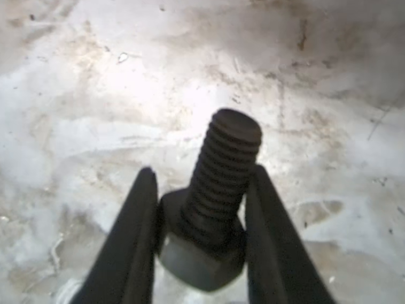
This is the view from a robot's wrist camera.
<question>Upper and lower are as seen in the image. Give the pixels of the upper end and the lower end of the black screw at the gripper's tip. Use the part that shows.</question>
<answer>(245, 114) and (197, 242)</answer>
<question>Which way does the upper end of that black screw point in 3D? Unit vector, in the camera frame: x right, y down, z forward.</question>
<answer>(0.38, -0.86, -0.34)</answer>
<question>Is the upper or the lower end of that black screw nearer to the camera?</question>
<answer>The upper end</answer>
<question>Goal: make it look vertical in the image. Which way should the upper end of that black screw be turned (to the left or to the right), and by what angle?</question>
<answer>Turn it to the left by 20 deg</answer>
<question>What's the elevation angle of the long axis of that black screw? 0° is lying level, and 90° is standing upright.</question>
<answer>15 deg</answer>
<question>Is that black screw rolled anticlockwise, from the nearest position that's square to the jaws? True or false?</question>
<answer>False</answer>
